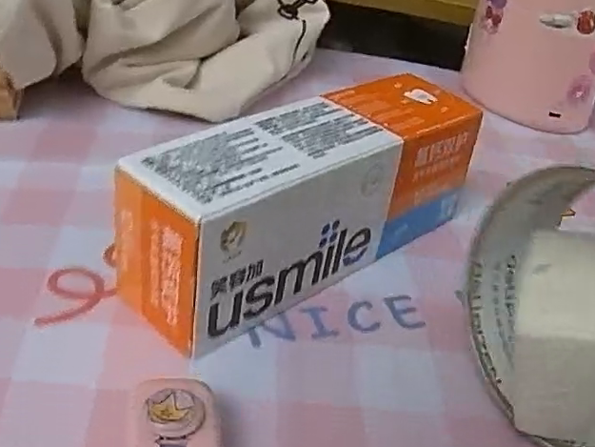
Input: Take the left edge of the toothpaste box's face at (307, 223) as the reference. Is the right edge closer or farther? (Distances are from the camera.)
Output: Farther.
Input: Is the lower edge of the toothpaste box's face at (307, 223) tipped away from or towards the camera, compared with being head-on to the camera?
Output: Away from the camera.
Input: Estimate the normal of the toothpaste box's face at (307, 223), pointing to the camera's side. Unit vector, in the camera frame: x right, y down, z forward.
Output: x=0.71, y=0.47, z=-0.53
